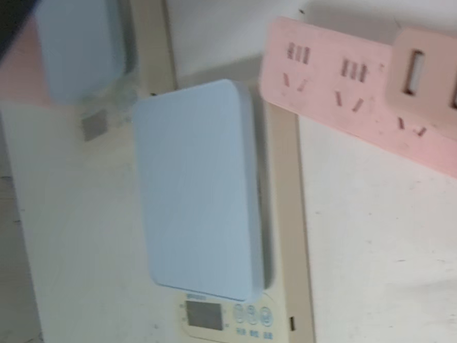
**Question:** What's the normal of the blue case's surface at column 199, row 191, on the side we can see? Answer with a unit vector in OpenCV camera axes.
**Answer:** x=-0.87, y=-0.03, z=-0.49

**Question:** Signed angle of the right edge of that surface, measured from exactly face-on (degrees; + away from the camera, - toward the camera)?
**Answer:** -64

